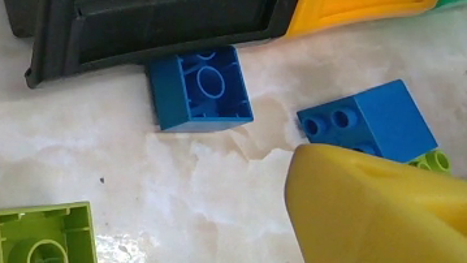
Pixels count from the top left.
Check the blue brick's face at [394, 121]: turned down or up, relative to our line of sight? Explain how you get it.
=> Normal (right, down, forward): (0.65, -0.22, -0.72)
Result: up
